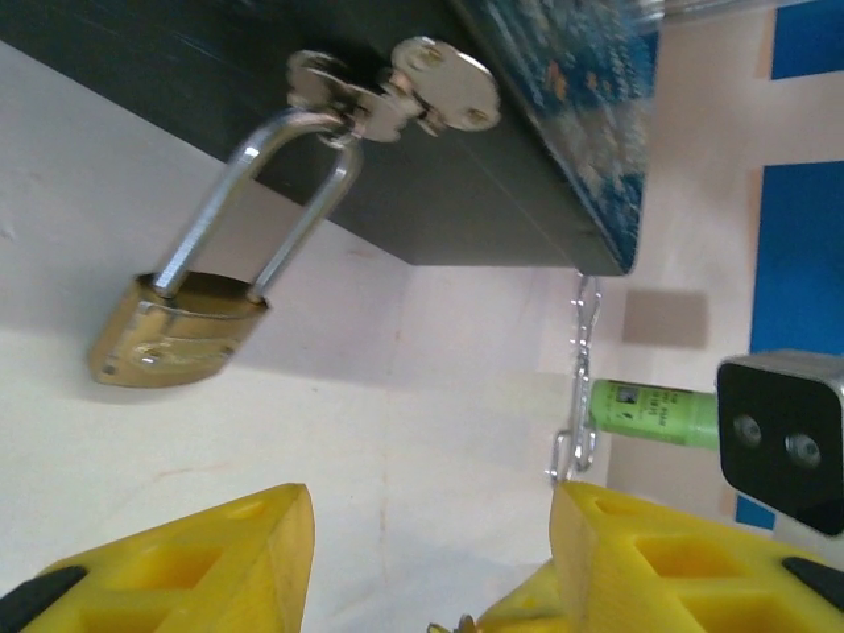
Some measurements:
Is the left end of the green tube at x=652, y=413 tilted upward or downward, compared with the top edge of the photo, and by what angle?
Up by 8 degrees.
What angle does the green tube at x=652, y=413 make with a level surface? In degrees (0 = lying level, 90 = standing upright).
89 degrees.
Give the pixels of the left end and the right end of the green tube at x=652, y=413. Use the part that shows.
x=589, y=404 and x=721, y=423
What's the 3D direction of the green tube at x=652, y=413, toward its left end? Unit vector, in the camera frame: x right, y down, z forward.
(-0.84, -0.06, 0.54)
